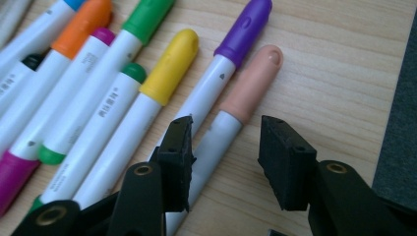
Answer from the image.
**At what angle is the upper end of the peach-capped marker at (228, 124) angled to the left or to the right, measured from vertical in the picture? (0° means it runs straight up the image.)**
30 degrees to the right

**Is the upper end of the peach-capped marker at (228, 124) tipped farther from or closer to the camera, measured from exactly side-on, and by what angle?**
8 degrees farther from the camera

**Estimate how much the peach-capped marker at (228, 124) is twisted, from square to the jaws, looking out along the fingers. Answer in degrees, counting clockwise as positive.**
33

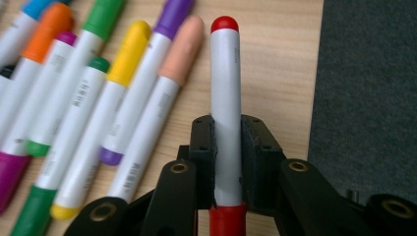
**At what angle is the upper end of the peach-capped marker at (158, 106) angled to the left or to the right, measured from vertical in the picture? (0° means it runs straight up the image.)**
24 degrees to the right

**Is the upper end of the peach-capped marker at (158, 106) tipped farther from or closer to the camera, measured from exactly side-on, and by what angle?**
6 degrees farther from the camera

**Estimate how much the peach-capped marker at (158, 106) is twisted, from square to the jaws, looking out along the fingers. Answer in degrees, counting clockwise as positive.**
23

